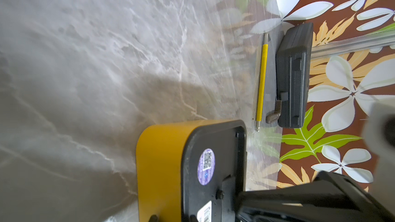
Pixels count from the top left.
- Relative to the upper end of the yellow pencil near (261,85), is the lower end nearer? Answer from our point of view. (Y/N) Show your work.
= Ends: lower (257,131); upper (266,32)
Axis, upper to lower (right, down, forward): [-0.06, 0.99, -0.10]
Result: Y
